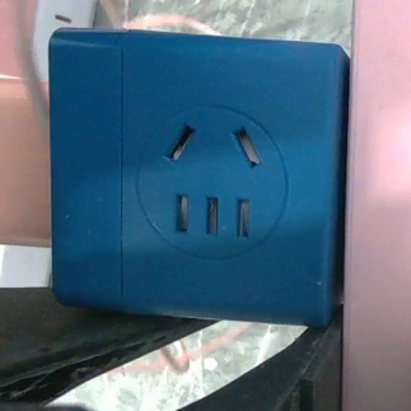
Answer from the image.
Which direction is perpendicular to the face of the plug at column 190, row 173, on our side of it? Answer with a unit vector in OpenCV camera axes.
[-0.37, 0.08, -0.93]
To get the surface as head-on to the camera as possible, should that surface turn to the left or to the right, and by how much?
Turn it 23° right
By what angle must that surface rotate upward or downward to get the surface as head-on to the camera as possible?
Turn it 2° up
